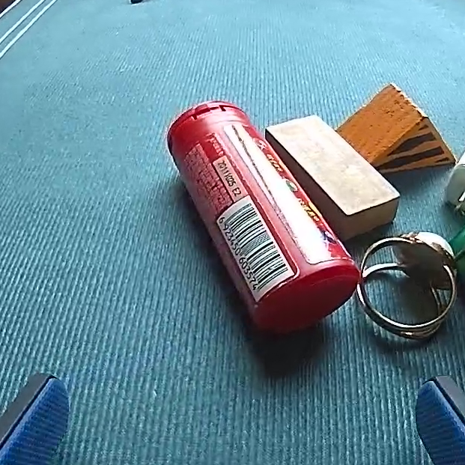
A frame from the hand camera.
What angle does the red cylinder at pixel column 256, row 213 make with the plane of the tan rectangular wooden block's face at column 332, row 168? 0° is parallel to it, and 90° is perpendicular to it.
2°
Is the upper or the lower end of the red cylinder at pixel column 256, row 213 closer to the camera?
lower
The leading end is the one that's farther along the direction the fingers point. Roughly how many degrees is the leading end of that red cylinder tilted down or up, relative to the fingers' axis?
36° up
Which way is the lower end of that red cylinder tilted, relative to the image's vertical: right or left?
right
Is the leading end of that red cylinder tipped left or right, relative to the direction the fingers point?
left
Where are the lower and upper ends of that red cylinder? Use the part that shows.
column 315, row 322 and column 195, row 105
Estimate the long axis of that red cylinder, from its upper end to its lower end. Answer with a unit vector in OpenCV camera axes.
(0.35, 0.72, -0.60)
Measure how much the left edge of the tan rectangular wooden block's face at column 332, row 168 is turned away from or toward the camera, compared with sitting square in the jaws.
1° toward
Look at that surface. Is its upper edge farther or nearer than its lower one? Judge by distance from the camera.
farther
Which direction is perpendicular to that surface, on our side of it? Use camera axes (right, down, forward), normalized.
(0.02, -0.68, -0.73)
